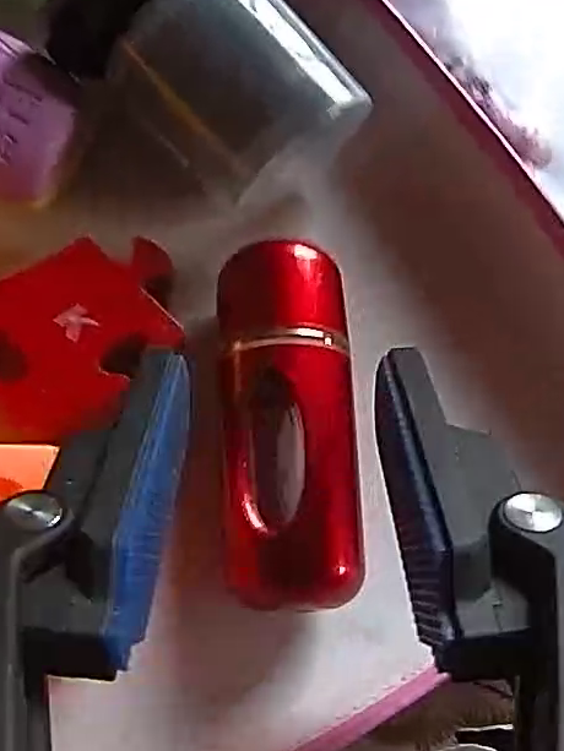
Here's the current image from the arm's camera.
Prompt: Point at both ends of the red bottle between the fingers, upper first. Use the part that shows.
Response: (280, 240) and (298, 609)

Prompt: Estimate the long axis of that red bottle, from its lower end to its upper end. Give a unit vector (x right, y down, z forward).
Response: (-0.04, -0.96, 0.26)

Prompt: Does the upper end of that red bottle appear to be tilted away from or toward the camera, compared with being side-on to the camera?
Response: Away

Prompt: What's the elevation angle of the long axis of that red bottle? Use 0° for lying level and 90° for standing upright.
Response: 7 degrees

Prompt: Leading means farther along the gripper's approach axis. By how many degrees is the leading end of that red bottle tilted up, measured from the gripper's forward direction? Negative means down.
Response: 44

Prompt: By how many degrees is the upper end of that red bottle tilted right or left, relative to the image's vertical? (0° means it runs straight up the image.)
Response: Left by 3 degrees

